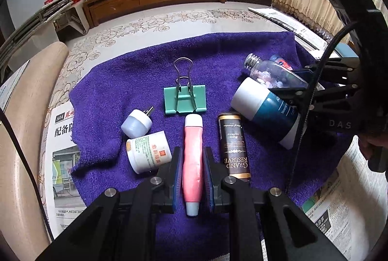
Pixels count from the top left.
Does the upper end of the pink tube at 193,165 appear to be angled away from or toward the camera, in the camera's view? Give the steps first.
Ends: upper 194,114; lower 191,216
Axis, lower to upper (right, down, forward): [0.02, -0.90, 0.43]
Result: away
